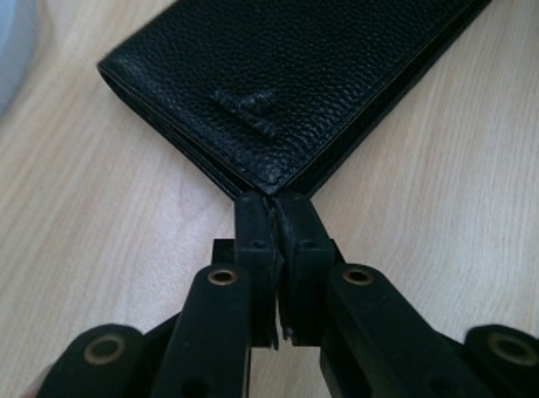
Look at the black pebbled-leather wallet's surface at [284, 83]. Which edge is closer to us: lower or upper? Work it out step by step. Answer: Normal (right, down, forward): [0.06, -0.31, -0.95]
Result: The lower edge.
